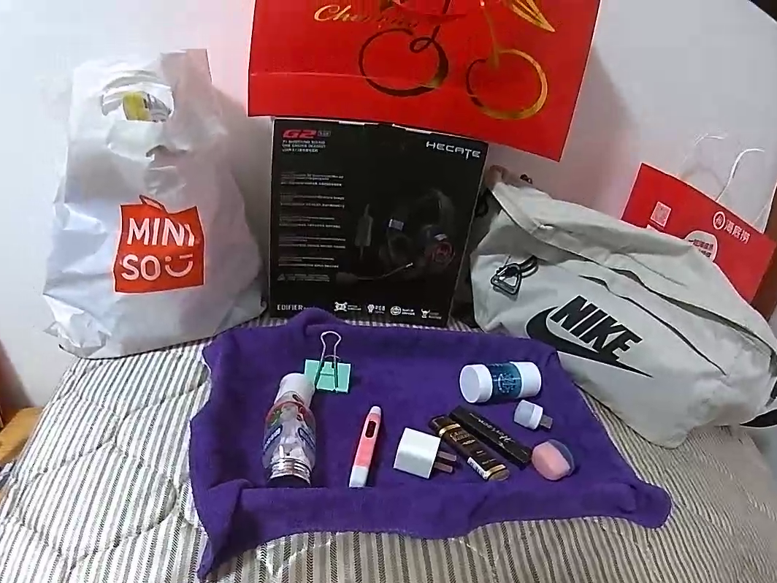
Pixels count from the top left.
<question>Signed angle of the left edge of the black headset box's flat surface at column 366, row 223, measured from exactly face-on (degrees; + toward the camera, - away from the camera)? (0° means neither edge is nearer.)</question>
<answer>5</answer>
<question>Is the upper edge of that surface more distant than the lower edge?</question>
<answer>No.</answer>
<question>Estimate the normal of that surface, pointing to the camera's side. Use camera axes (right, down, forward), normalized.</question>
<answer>x=0.12, y=0.43, z=-0.89</answer>
